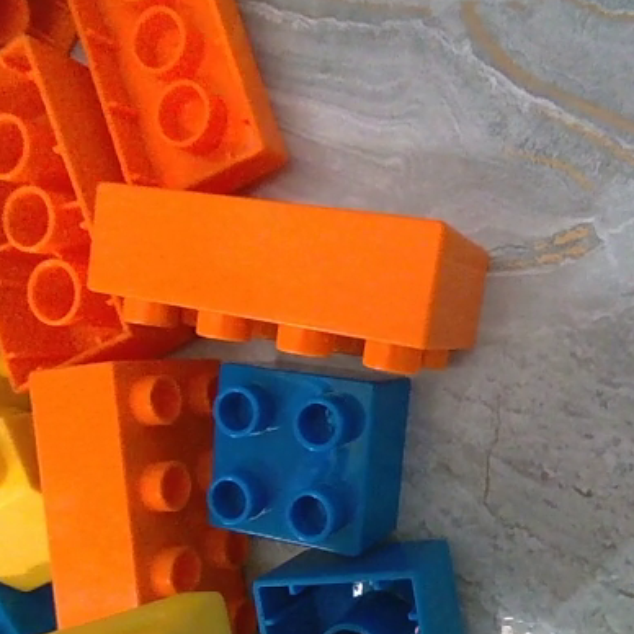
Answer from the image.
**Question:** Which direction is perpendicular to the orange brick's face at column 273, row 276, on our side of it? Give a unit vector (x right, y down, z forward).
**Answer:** x=-0.46, y=-0.01, z=-0.89

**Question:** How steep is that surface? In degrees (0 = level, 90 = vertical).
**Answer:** 2°.

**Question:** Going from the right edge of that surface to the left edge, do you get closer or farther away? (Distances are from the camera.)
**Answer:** Farther away.

